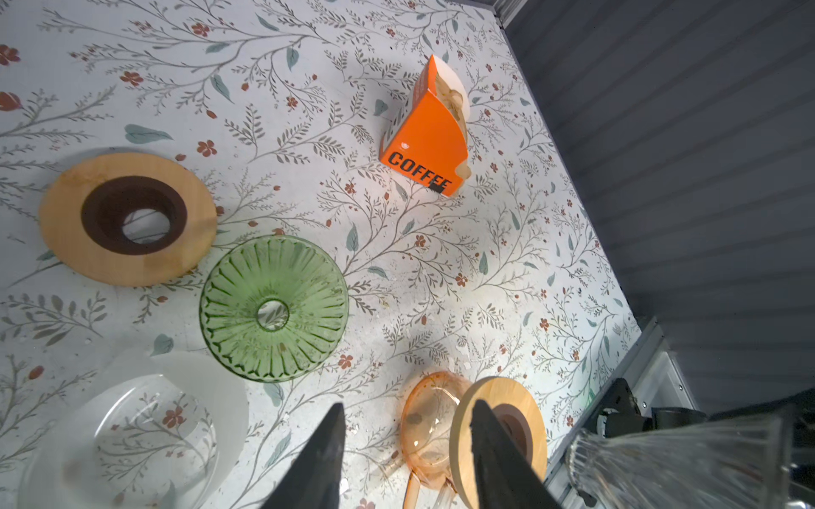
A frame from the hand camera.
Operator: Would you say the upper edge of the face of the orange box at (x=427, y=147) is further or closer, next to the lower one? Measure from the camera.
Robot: closer
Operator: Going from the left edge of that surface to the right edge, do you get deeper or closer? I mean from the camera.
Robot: closer
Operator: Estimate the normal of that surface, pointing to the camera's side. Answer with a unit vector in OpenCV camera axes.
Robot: (-0.16, 0.89, -0.42)
